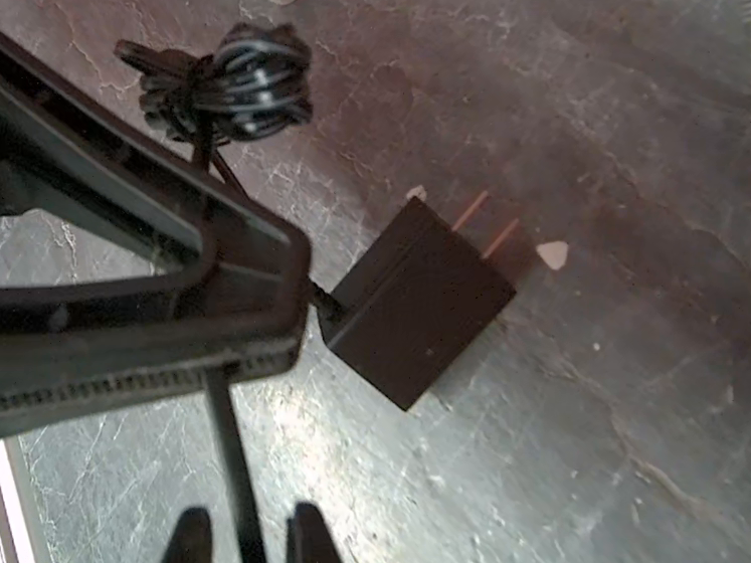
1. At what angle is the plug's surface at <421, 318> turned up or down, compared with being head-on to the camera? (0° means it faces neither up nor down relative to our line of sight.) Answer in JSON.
{"direction": "down", "degrees": 24}
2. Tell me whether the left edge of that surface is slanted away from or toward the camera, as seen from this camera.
toward
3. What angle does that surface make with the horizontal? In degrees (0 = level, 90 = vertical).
45 deg
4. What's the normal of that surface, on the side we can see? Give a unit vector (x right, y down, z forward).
x=0.19, y=0.36, z=-0.91
